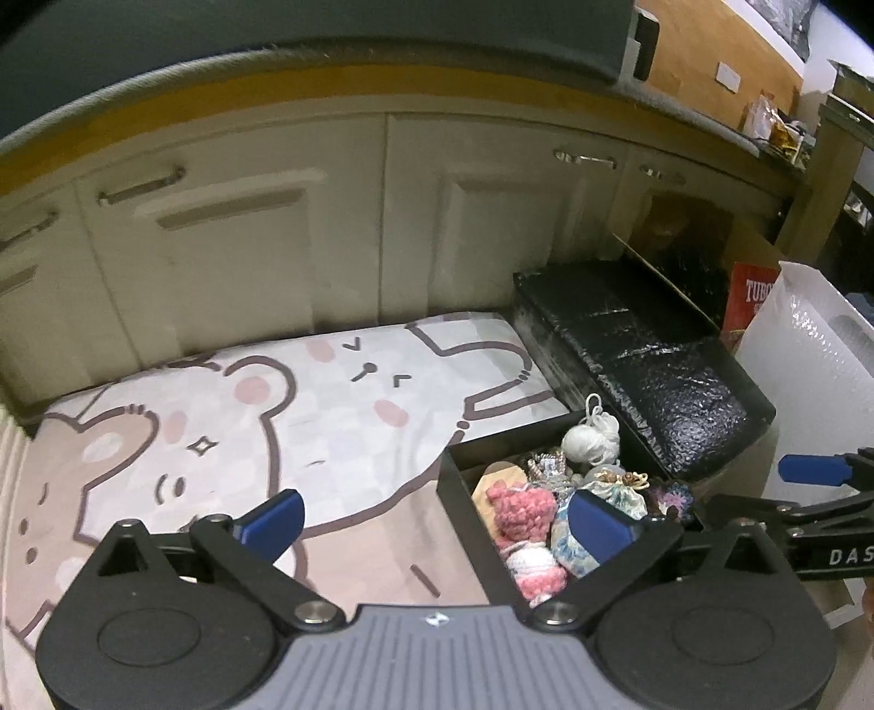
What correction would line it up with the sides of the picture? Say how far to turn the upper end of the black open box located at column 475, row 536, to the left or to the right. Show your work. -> Ends: upper column 437, row 453; lower column 513, row 619
Result: Turn it right by 25 deg
